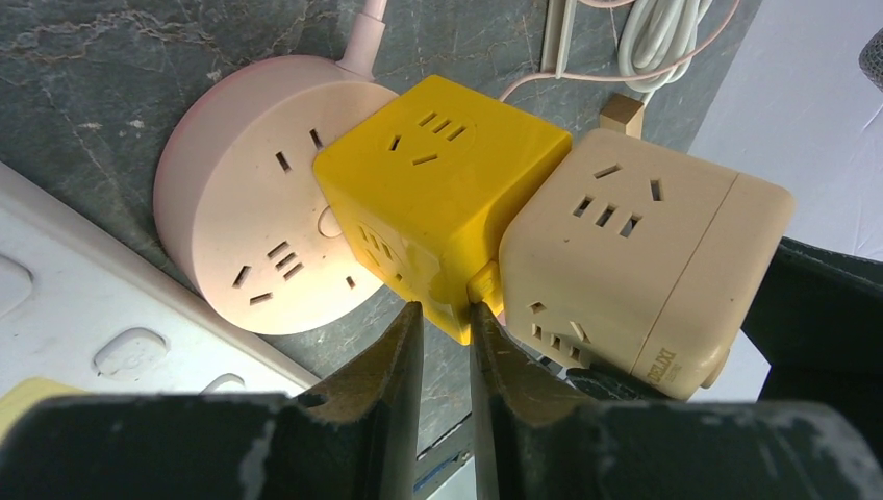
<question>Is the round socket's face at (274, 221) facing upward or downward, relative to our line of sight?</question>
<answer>downward</answer>
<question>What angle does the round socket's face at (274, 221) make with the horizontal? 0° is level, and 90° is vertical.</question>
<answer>1 deg</answer>
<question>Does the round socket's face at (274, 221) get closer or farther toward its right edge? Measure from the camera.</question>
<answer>farther</answer>
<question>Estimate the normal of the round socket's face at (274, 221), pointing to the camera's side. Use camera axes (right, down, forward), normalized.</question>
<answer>(0.71, 0.48, -0.51)</answer>
